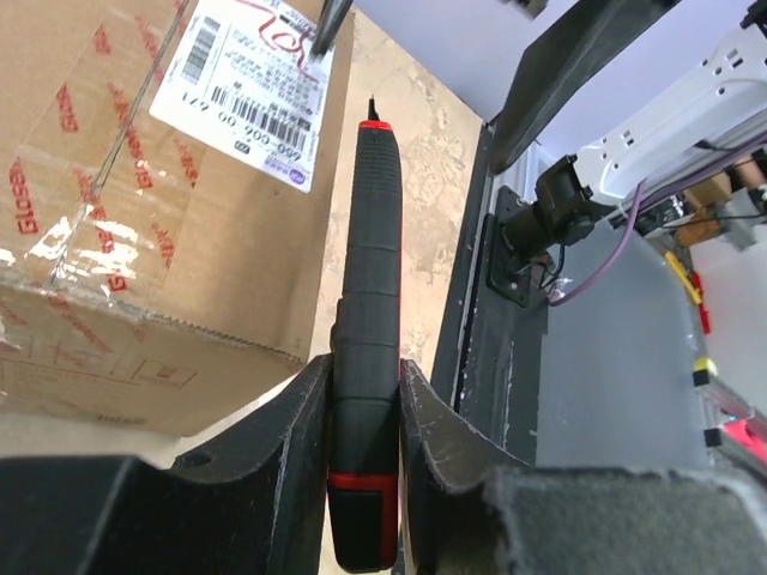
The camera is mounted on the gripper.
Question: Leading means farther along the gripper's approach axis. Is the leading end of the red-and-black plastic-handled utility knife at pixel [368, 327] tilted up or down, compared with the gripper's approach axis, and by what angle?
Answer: Up by 16 degrees

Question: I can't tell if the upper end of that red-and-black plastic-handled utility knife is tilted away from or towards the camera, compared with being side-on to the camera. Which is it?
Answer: Away

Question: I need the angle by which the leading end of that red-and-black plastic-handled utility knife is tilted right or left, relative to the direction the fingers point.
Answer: Right by 1 degree

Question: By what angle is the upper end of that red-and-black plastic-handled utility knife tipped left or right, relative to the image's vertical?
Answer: Right by 2 degrees

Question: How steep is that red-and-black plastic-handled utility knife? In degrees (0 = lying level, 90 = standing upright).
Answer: 3 degrees

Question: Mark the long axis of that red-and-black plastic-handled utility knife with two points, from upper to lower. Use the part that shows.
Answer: [377, 99] and [359, 572]

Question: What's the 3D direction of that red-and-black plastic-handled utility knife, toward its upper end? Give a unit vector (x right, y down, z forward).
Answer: x=0.02, y=-0.90, z=0.44

